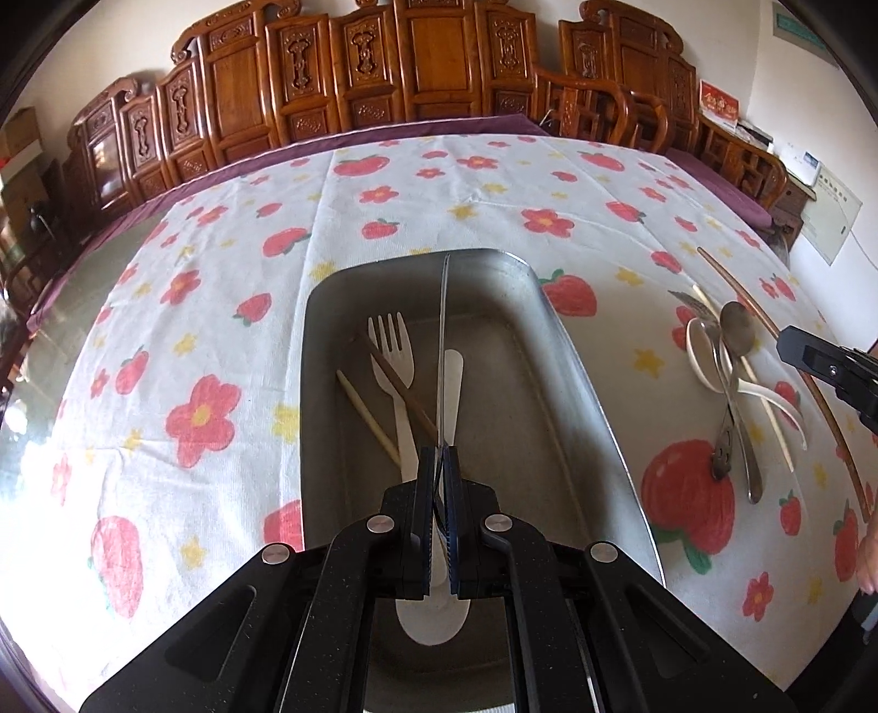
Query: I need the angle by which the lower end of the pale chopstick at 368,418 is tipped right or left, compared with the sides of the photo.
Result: Right by 35 degrees.
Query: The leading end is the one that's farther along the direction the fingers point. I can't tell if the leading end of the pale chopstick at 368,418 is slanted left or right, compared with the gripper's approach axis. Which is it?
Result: Left.
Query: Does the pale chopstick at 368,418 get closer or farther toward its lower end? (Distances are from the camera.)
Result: Closer.
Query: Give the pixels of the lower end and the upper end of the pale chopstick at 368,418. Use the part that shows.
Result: 401,465 and 336,370
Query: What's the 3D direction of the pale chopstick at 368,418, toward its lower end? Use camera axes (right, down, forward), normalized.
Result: (0.60, 0.65, -0.47)
